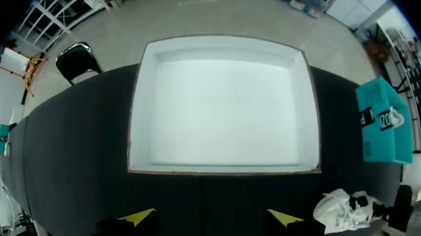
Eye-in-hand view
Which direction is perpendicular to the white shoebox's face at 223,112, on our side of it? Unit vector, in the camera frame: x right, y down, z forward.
x=-0.01, y=-0.25, z=-0.97
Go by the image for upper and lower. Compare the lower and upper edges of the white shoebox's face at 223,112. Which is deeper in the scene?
The upper edge
